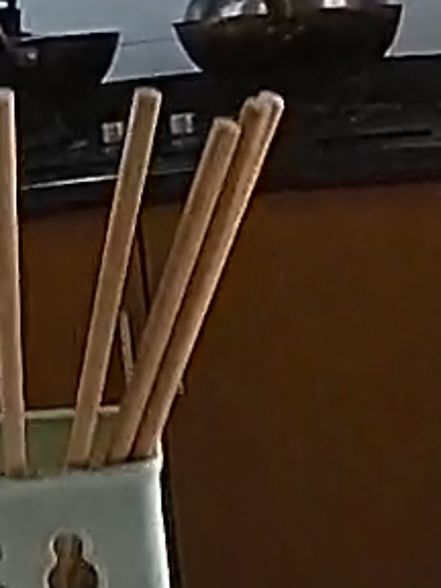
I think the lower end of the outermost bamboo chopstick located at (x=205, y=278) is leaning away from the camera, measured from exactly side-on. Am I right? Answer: yes
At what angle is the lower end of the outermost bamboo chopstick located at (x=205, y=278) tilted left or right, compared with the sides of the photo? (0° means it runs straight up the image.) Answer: 20 degrees left
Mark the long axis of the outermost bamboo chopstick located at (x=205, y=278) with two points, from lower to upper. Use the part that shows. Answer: (x=139, y=462) and (x=273, y=95)
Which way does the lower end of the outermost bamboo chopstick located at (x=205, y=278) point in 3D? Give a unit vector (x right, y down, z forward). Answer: x=-0.31, y=0.82, z=0.49
